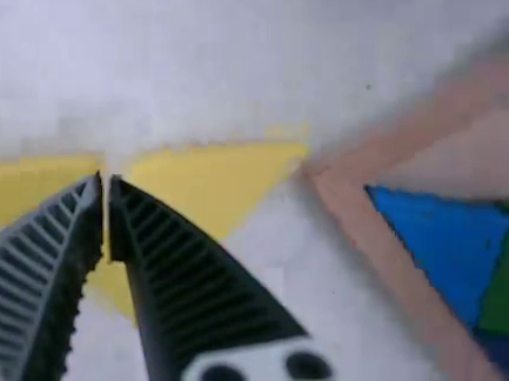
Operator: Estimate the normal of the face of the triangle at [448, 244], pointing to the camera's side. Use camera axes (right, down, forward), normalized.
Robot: [-0.01, 0.47, -0.88]
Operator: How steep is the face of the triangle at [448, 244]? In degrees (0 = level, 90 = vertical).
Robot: 8°
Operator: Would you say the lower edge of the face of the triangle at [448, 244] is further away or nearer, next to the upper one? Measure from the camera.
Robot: Further away
